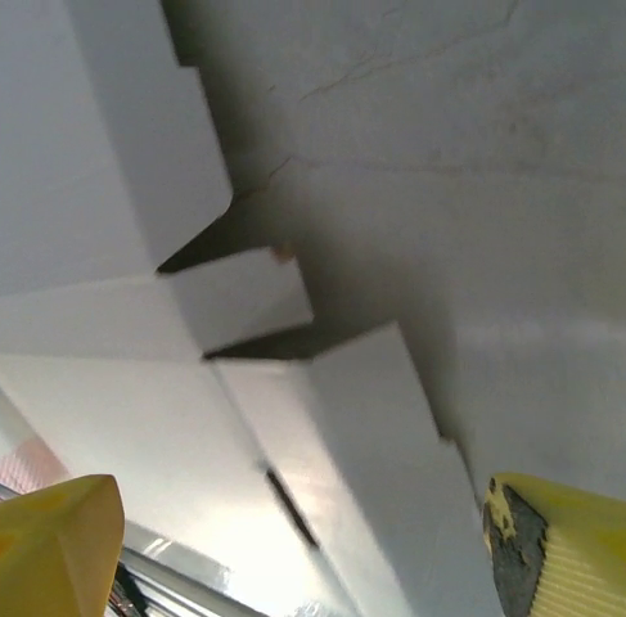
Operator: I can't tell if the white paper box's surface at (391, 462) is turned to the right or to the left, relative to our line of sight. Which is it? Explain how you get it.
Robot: Normal (right, down, forward): x=0.36, y=0.35, z=-0.87
Result: right
